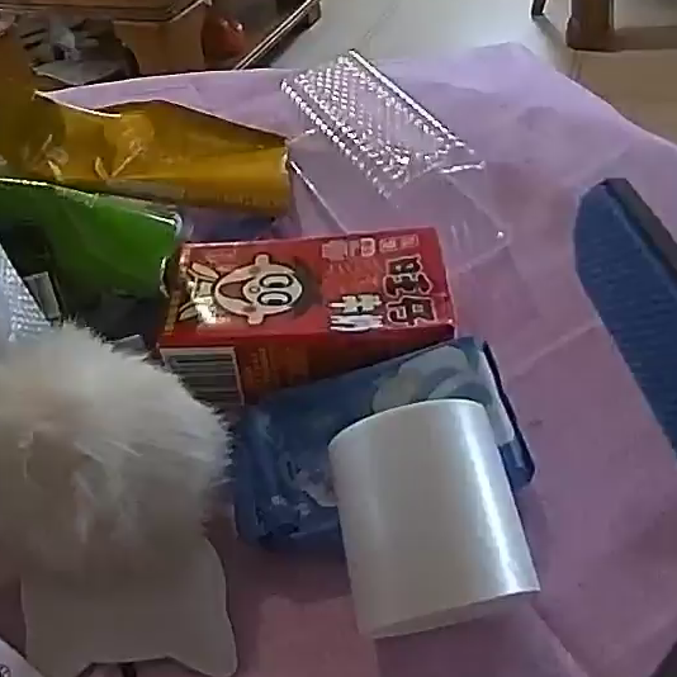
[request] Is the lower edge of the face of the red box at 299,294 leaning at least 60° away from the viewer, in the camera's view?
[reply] no
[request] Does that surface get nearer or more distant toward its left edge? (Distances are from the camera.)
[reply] more distant
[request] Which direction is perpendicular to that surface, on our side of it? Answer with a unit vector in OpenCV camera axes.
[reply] [-0.09, -0.69, -0.72]
